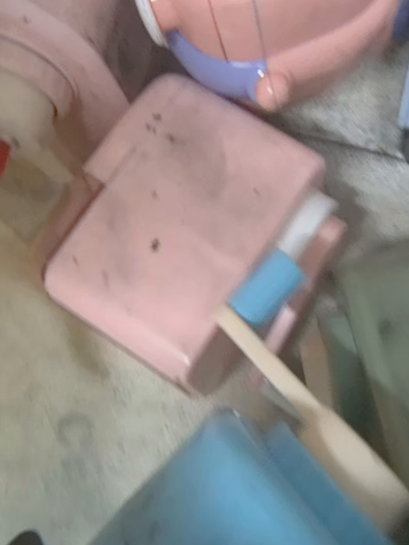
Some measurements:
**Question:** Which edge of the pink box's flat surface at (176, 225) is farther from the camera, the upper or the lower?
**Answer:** upper

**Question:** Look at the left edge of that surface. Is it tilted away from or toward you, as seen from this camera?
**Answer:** away

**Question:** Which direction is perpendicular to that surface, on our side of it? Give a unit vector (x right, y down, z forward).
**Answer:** x=-0.11, y=-0.28, z=-0.95

